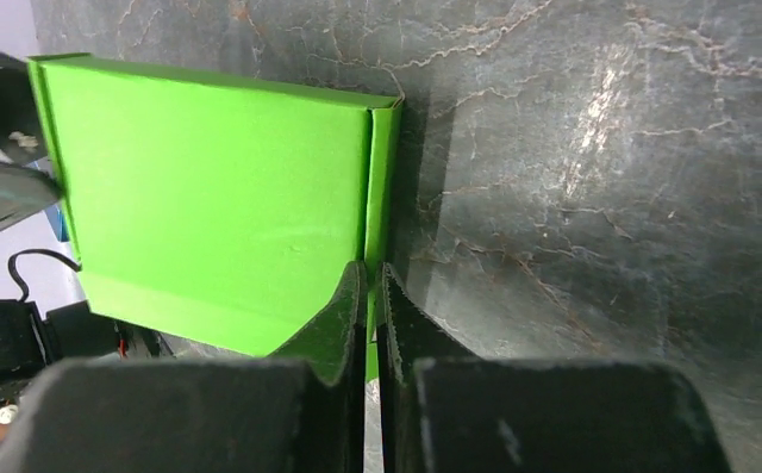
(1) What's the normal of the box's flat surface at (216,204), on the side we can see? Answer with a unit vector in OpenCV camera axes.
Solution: [-0.30, 0.43, -0.85]
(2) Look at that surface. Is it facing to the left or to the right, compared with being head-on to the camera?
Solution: left
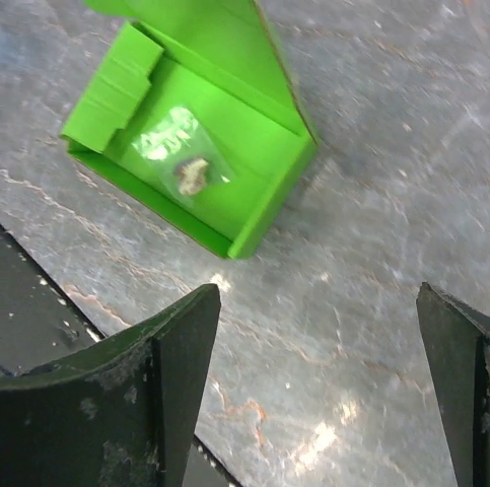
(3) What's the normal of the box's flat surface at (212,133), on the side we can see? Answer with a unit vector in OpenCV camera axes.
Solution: [-0.34, -0.03, -0.94]
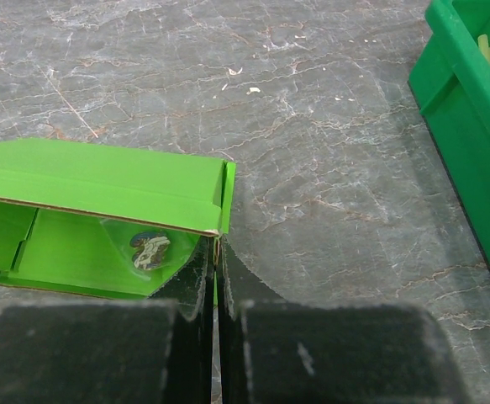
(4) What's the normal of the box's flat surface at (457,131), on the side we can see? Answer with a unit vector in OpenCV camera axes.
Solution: [-0.99, 0.11, 0.00]
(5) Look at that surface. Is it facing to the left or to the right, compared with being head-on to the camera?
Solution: left
